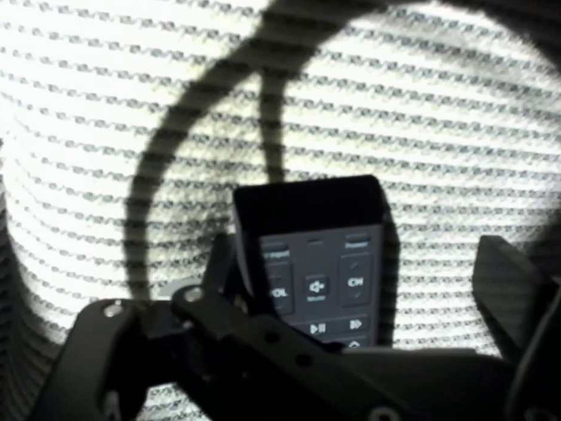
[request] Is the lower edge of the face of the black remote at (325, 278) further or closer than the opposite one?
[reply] further
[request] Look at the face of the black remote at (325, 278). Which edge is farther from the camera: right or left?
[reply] the right edge
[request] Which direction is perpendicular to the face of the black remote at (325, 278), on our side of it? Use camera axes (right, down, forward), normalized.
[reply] x=0.16, y=0.32, z=-0.93
